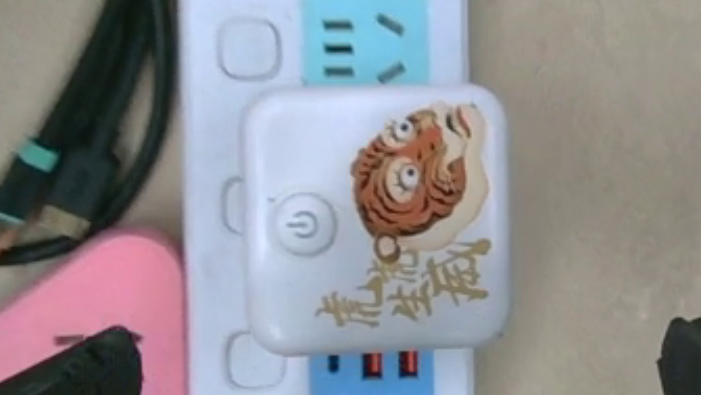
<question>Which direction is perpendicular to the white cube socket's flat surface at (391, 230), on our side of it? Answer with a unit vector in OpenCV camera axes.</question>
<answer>(0.01, 0.05, -1.00)</answer>
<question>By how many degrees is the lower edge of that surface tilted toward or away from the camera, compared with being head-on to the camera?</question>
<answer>away by 5°</answer>
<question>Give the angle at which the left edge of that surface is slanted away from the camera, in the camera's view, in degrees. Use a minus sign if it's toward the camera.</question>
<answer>-3</answer>
